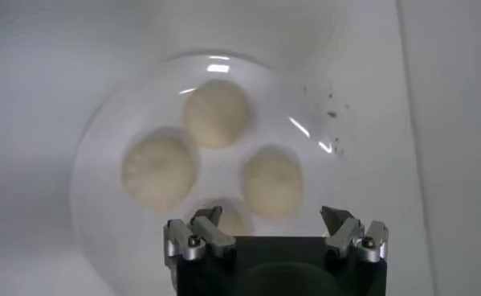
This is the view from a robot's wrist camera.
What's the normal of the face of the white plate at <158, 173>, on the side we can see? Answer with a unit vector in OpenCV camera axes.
[0.20, -0.09, -0.98]
